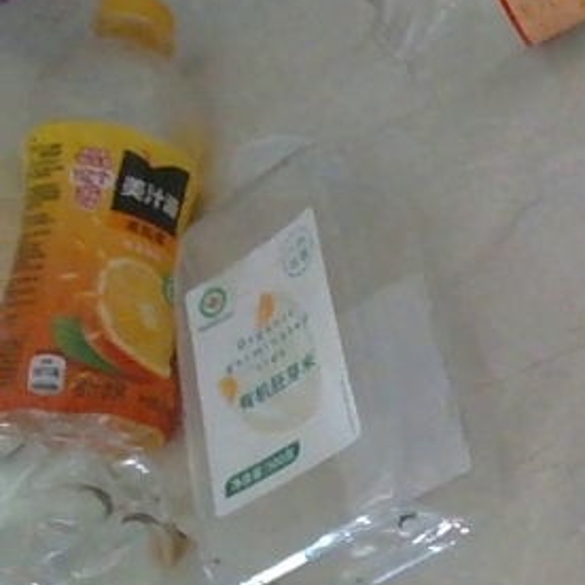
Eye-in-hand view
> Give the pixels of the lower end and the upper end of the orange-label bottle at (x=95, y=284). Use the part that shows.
(x=88, y=441) and (x=102, y=123)
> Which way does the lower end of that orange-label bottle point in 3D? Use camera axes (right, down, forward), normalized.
x=-0.01, y=0.91, z=-0.41
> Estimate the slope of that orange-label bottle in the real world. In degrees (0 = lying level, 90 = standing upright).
3°.
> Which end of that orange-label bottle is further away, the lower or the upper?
Upper.
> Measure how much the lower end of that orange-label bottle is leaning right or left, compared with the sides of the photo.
Left by 3°.
